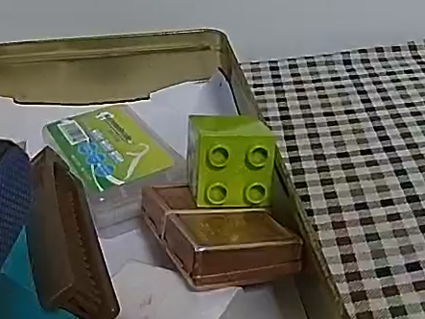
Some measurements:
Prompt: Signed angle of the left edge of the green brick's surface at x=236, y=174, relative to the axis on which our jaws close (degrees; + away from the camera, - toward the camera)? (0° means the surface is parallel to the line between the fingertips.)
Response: -8

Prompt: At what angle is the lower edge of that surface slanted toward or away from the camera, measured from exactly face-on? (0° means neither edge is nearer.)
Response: 19° away.

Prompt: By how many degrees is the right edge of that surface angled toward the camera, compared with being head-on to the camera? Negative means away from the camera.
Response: -7

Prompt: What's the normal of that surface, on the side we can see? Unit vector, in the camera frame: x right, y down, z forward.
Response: [0.08, 0.30, -0.95]

